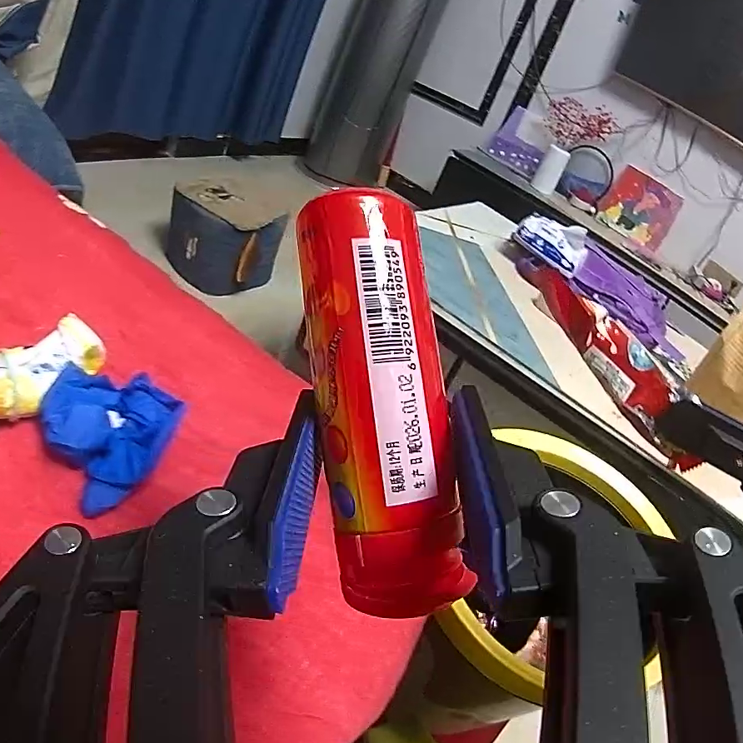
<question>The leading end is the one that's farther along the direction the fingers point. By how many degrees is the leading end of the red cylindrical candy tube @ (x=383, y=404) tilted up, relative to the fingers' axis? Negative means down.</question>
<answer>61</answer>
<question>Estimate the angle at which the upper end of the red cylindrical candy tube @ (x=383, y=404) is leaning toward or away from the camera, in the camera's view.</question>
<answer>0 degrees.</answer>
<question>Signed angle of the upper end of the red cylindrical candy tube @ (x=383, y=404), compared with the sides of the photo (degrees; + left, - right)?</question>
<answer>8</answer>
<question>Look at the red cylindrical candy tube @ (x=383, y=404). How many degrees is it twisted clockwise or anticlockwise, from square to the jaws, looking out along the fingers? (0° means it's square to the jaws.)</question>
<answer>Anticlockwise by 9 degrees.</answer>
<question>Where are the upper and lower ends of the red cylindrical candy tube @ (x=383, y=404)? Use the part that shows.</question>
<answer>(x=353, y=186) and (x=414, y=618)</answer>
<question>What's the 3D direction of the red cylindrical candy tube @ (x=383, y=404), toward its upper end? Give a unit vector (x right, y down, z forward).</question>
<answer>[-0.13, -0.99, 0.07]</answer>
